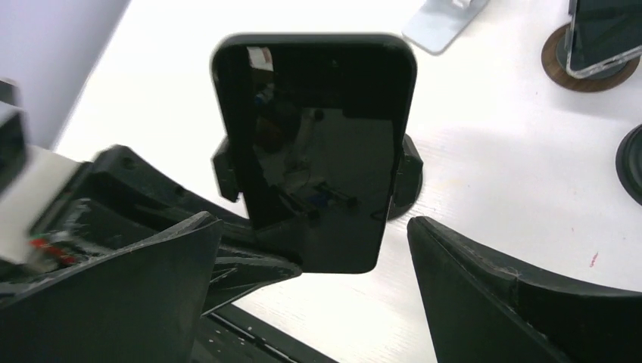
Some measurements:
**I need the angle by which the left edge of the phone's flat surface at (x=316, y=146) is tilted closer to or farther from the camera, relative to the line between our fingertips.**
Farther from the camera by 1 deg

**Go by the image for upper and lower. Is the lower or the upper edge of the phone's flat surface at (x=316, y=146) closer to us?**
The upper edge

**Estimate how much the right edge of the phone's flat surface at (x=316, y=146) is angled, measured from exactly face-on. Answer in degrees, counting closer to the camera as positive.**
2

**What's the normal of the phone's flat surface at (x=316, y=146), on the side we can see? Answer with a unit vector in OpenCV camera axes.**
[-0.02, 0.70, -0.72]

